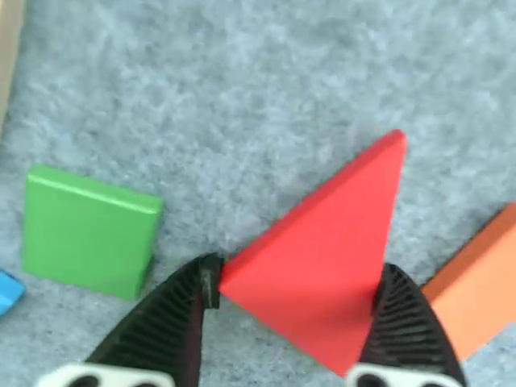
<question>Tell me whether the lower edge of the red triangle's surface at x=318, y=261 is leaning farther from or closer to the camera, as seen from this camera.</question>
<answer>farther</answer>
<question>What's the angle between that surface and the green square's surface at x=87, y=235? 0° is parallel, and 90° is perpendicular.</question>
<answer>2 degrees</answer>
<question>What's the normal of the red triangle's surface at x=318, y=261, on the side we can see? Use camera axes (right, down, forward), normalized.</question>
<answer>x=-0.04, y=0.48, z=-0.88</answer>
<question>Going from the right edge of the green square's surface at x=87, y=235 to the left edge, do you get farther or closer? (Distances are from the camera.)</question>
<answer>farther</answer>
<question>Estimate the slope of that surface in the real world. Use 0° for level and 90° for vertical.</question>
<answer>1 degree</answer>
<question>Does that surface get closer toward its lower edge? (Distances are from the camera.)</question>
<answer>no</answer>
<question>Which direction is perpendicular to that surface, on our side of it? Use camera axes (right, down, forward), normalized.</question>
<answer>x=-0.07, y=0.49, z=-0.87</answer>
